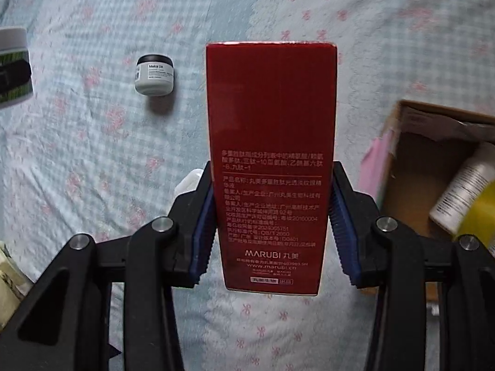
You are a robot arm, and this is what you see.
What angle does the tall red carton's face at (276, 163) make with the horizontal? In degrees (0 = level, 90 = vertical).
23 degrees
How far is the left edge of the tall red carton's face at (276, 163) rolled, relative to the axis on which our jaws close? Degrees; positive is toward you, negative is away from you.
-5
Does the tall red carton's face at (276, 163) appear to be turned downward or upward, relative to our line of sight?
downward
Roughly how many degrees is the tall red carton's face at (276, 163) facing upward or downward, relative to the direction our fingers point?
upward by 6 degrees
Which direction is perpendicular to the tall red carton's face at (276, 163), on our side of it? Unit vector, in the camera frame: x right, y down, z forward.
(-0.17, 0.44, -0.88)
